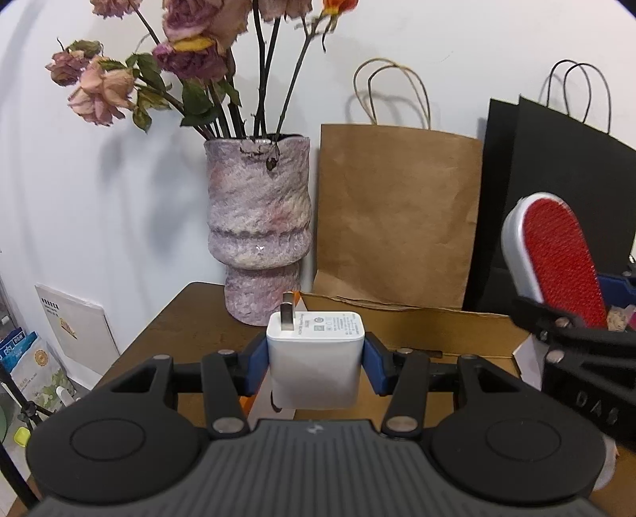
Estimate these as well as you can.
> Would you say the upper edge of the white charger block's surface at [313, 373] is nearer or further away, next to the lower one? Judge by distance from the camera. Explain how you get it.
Normal (right, down, forward): [-0.01, 0.23, -0.97]
Result: nearer
